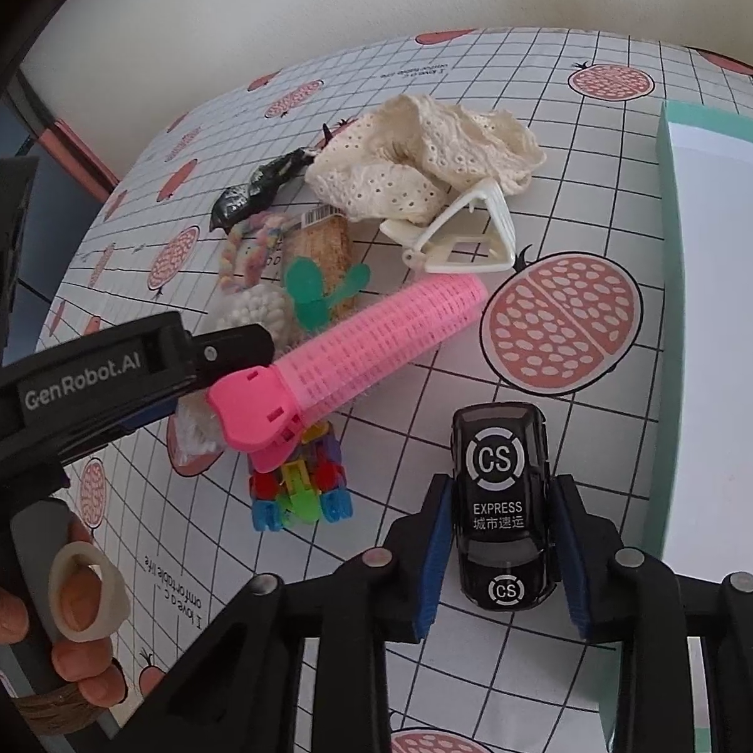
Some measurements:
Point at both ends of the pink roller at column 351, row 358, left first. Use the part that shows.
column 227, row 444 and column 482, row 281
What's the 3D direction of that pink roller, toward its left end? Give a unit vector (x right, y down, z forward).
[-0.81, 0.53, -0.27]
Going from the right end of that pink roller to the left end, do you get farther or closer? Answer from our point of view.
closer
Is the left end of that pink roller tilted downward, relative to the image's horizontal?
yep
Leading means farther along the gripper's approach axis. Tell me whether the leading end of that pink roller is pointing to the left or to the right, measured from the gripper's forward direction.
to the right
